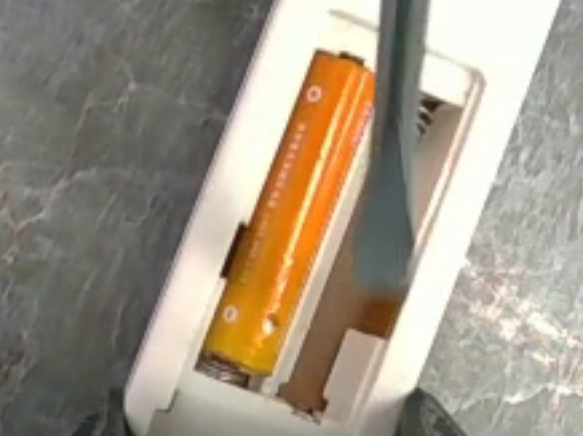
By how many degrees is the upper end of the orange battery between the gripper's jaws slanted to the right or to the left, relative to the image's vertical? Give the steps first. Ends: upper (354, 56); lower (232, 371)
Result: 21 deg to the right
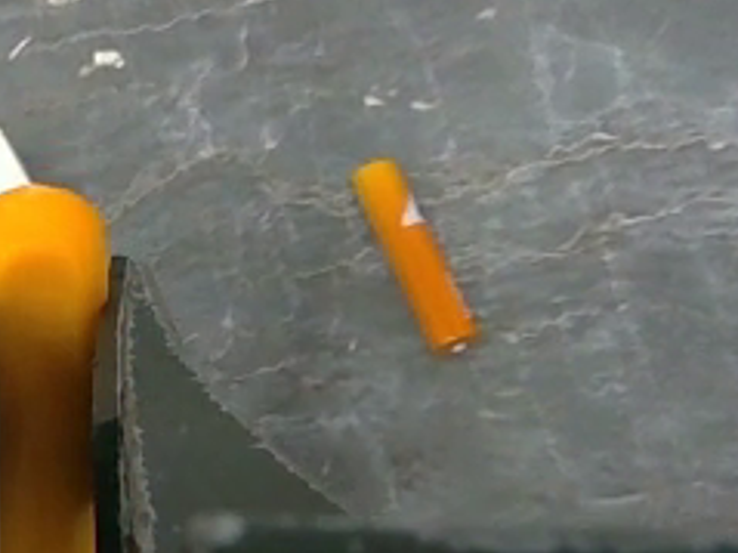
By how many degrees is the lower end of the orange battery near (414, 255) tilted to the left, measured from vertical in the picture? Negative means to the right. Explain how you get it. Ends: lower (461, 350); upper (368, 163)
Result: -26
